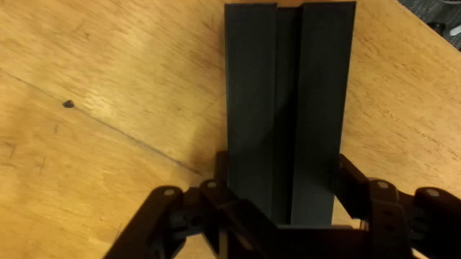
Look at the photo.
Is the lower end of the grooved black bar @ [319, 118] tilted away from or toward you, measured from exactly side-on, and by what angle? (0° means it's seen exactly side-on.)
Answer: 20° away from me.
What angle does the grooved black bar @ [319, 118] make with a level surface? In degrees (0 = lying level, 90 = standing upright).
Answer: 3°.
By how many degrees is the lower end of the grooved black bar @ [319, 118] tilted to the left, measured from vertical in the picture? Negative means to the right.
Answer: 5
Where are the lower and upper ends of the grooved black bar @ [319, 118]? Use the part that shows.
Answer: [310, 227] and [329, 2]
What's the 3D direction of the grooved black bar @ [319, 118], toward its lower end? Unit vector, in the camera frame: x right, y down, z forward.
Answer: (0.03, 0.94, 0.34)
